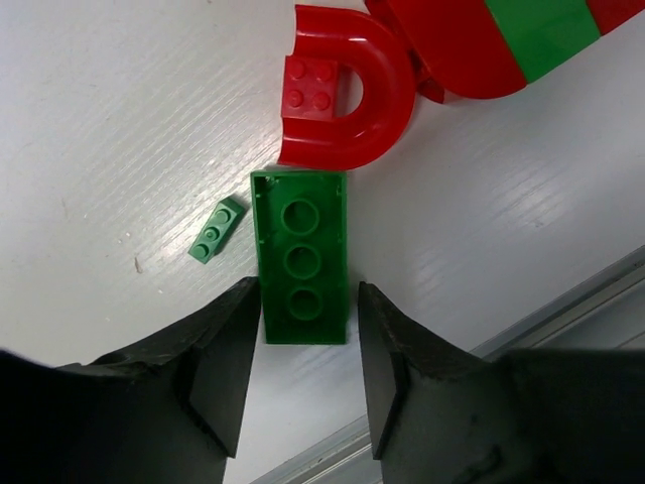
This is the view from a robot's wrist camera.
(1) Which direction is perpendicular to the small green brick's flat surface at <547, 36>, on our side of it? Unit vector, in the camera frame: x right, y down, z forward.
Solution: x=-0.08, y=0.28, z=-0.96
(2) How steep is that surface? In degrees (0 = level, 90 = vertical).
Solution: 0°
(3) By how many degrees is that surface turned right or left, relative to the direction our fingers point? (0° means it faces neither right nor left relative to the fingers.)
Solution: 5° left
